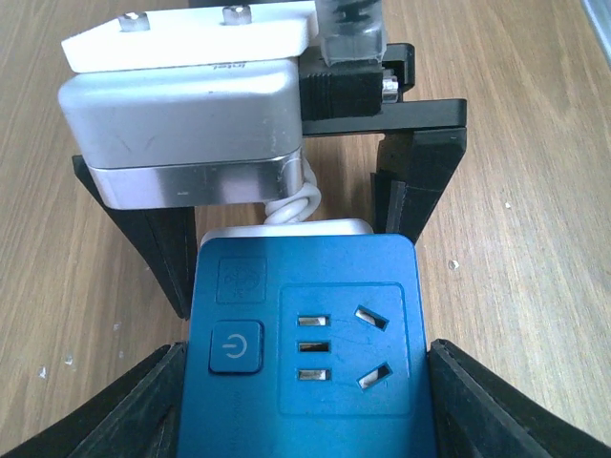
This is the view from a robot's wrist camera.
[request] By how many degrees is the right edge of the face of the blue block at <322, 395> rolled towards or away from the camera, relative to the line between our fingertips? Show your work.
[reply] Normal (right, down, forward): (-0.05, -0.43, -0.90)
Line between the fingertips: (1.00, -0.01, 0.00)
Result: 2 deg towards
